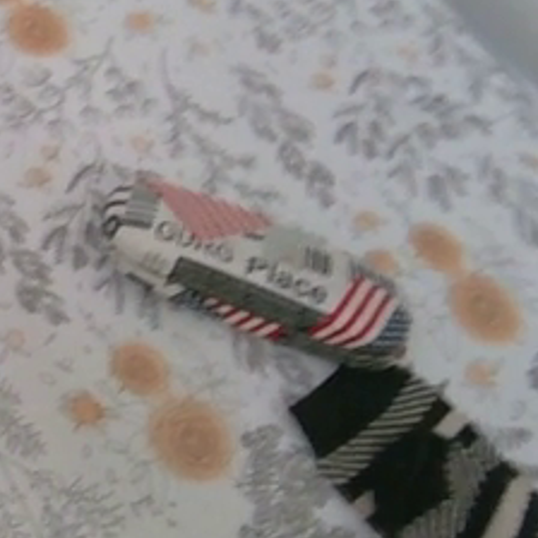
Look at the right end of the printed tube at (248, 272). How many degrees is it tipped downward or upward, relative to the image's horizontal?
25 degrees downward.
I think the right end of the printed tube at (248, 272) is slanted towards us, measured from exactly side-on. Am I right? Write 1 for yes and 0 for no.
0
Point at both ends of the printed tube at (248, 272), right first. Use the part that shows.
(412, 348) and (102, 204)
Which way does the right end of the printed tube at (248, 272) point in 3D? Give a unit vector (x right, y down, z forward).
(0.88, 0.44, 0.21)
